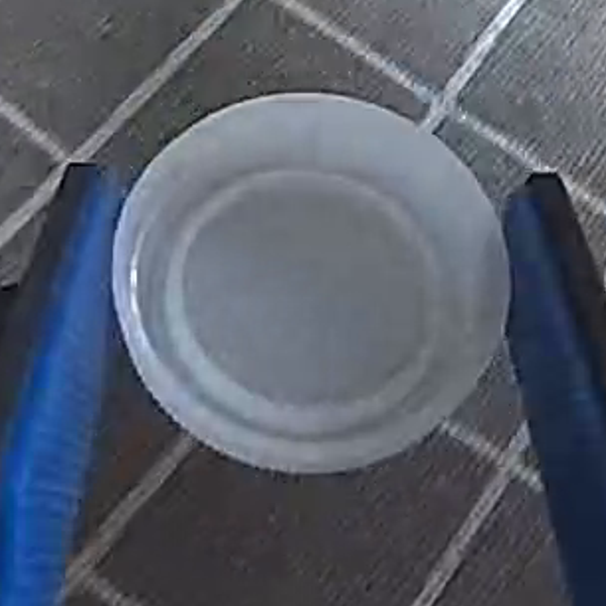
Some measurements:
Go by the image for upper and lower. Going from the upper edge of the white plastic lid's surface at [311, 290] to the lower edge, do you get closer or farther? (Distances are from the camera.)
Closer.

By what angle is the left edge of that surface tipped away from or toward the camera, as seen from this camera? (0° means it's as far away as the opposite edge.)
Toward by 3°.

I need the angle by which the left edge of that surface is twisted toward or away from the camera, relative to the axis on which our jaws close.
Toward by 2°.

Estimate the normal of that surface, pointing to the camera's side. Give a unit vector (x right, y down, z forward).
(0.04, -0.21, -0.98)

